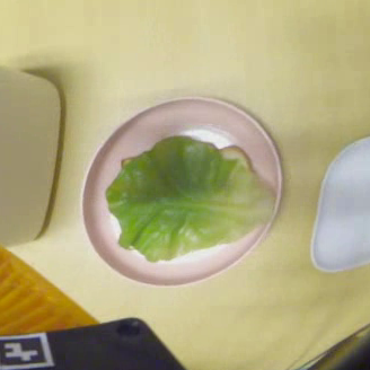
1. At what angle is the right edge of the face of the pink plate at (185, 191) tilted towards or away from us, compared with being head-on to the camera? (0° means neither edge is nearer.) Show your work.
Normal (right, down, forward): (-0.14, 0.07, -0.99)
Result: Towards by 8 degrees
